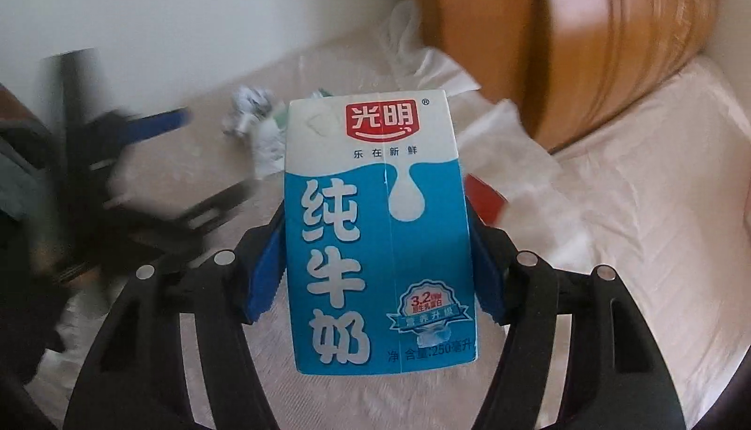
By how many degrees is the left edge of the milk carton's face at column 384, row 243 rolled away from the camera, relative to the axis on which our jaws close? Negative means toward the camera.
2
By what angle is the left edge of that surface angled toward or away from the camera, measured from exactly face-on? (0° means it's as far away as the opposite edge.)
0 degrees
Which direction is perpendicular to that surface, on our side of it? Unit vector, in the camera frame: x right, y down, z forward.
(-0.02, -0.16, -0.99)
